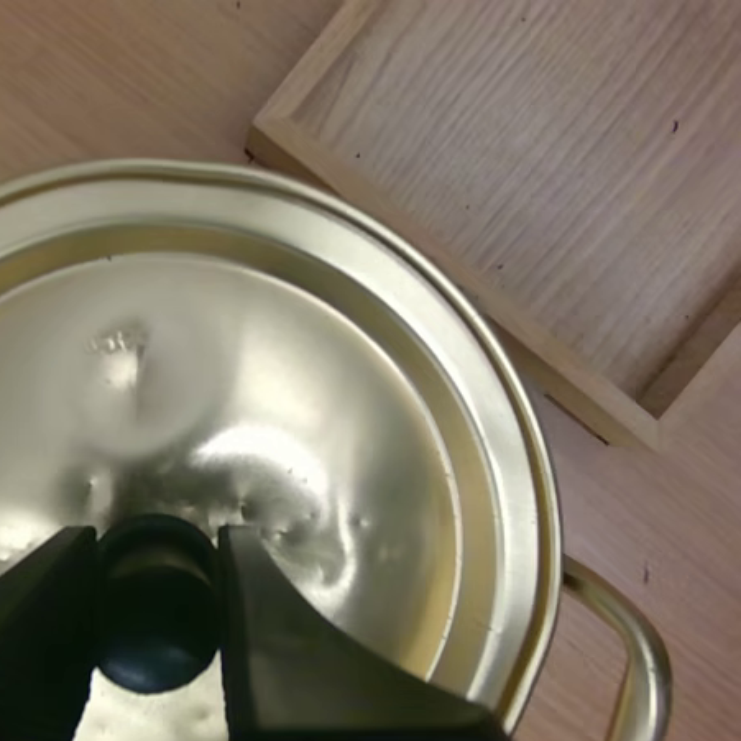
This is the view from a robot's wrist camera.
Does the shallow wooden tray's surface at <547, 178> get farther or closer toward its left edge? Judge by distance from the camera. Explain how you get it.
Normal (right, down, forward): (0.24, 0.04, -0.97)
Result: Closer
